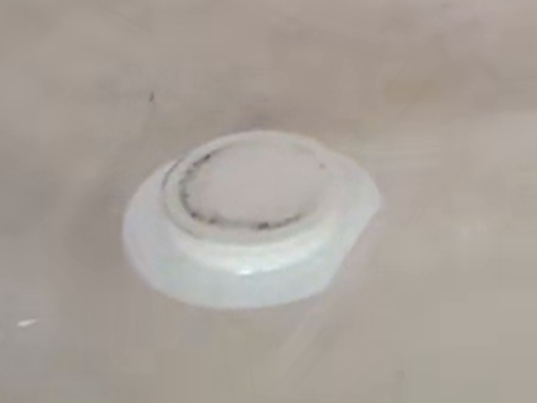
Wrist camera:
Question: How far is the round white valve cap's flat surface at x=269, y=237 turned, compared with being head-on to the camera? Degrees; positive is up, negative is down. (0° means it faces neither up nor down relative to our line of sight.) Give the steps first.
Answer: Normal (right, down, forward): [0.08, -0.49, -0.87]
Result: 28

